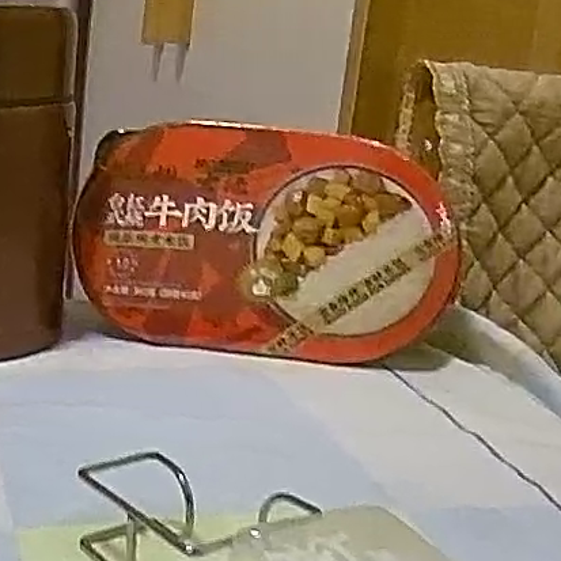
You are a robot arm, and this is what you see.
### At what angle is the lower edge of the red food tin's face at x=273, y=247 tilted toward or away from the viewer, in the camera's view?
Toward by 7°.

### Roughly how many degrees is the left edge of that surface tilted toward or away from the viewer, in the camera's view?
Away by 3°.

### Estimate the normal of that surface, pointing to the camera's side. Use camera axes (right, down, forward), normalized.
x=-0.05, y=-0.08, z=-1.00

